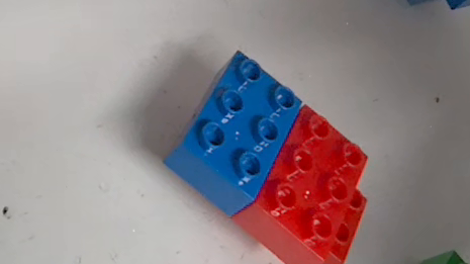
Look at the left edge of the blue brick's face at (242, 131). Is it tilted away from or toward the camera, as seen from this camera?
Toward.

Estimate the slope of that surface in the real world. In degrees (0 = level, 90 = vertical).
6 degrees.

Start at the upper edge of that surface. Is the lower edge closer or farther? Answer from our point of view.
Closer.

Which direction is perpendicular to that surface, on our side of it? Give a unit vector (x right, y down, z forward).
(0.39, -0.37, -0.84)

